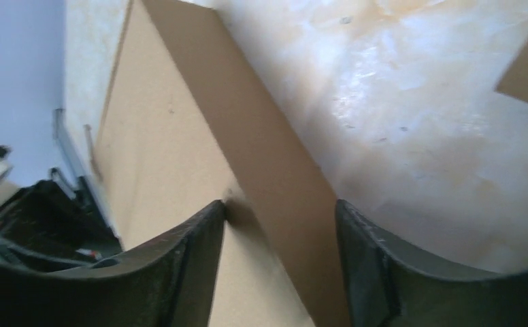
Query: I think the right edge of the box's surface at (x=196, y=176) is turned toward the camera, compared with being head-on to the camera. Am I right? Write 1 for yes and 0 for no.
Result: 1
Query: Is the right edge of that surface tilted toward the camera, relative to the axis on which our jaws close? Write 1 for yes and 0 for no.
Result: 1
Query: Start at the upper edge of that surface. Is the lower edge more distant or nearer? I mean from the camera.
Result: more distant
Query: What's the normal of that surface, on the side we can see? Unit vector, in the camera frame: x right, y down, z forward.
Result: (-0.73, 0.13, -0.68)
